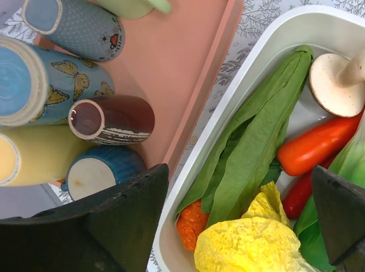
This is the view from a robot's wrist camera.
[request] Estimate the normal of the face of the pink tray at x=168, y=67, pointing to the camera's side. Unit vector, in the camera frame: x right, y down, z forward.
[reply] (-0.34, 0.08, -0.94)
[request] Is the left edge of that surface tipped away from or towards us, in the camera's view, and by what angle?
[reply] away by 23°
